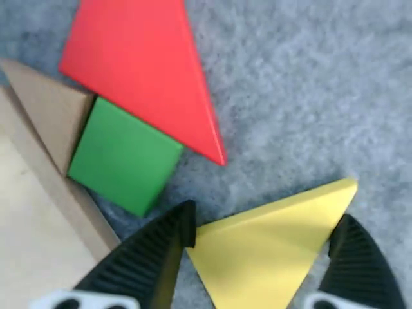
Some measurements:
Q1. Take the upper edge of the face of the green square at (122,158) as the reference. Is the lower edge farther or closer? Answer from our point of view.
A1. farther

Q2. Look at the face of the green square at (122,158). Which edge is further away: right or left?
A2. the left edge

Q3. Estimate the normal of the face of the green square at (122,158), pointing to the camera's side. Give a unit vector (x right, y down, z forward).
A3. (-0.19, 0.29, -0.94)

